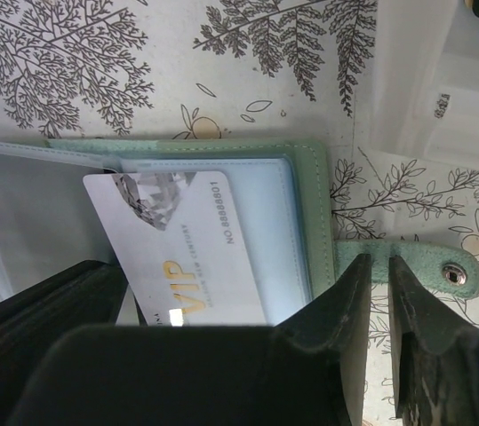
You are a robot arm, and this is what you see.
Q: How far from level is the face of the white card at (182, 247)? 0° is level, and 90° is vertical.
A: 2 degrees.
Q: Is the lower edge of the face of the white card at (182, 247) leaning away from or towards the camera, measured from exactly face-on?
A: Away from the camera.
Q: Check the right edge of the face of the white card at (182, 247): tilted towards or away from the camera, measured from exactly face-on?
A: Towards the camera.
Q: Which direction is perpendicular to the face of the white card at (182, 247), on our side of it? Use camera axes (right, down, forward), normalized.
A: [-0.35, 0.44, -0.83]
